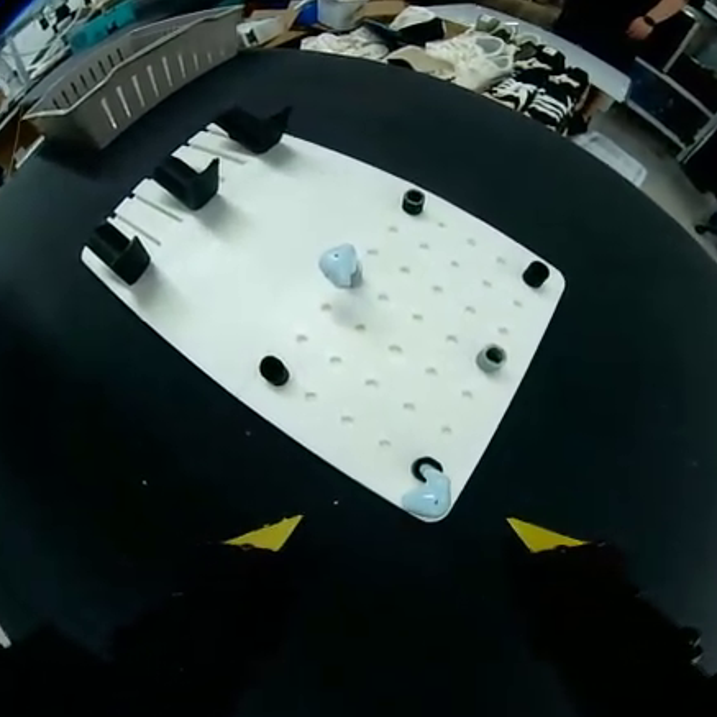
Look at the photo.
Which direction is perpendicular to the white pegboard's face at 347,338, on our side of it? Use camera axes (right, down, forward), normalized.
[-0.02, -0.30, -0.95]
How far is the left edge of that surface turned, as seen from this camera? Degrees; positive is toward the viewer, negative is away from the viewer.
-3
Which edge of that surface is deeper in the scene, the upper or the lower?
Upper
